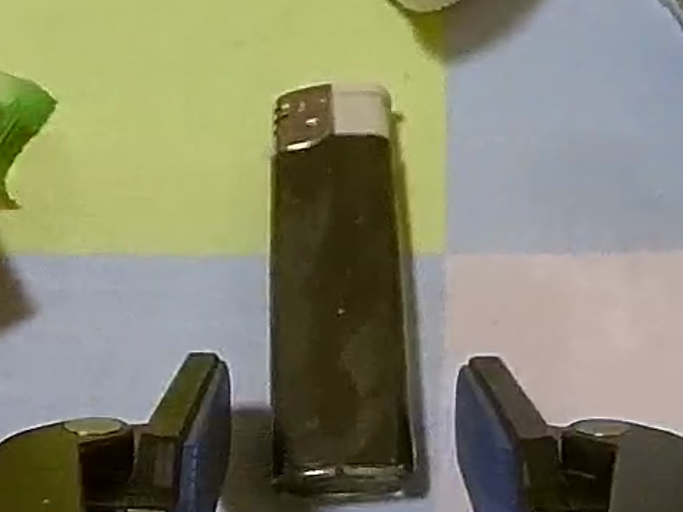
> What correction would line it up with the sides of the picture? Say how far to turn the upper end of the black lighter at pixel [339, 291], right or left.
turn it 2° right
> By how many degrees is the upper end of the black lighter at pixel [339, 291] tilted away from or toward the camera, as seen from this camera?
33° away
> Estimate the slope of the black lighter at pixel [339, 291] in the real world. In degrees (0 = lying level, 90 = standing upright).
1°
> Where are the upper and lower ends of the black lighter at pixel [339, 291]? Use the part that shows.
[333, 85] and [345, 496]
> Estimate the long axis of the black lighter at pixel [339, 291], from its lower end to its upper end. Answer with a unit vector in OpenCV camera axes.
x=-0.02, y=-0.83, z=0.55
